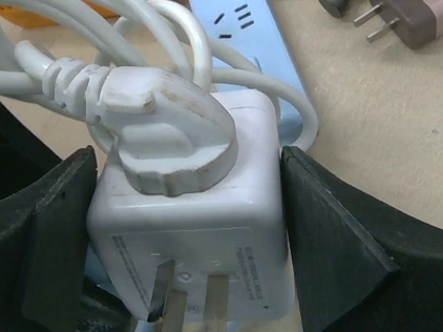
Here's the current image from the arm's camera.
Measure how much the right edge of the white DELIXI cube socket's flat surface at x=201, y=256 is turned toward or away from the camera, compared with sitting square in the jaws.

Toward the camera by 4 deg

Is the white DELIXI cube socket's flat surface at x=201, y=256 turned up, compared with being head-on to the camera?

Nope

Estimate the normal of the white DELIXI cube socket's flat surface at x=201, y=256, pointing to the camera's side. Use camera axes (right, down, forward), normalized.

x=-0.03, y=0.67, z=-0.74

